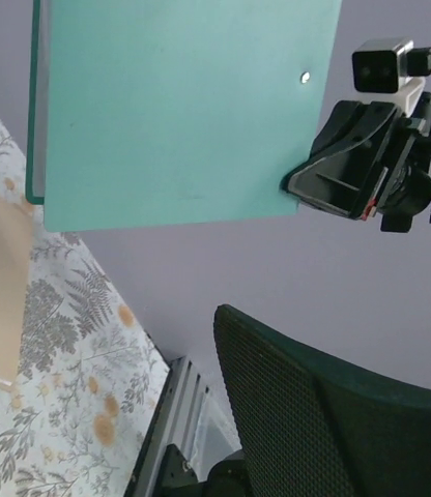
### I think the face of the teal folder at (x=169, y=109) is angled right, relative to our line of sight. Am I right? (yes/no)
Yes

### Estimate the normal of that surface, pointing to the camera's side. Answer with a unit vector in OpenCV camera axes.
[0.68, 0.32, -0.66]

